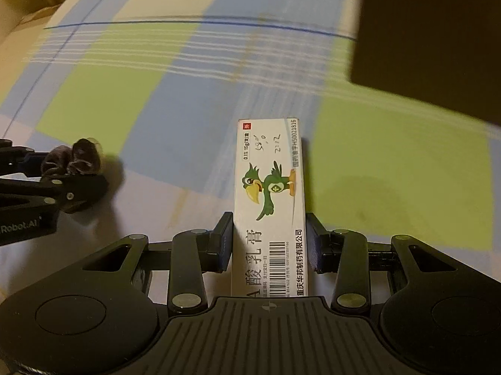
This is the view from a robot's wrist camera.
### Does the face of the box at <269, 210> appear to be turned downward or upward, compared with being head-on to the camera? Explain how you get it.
Normal (right, down, forward): [-0.13, -0.35, -0.93]
Result: up

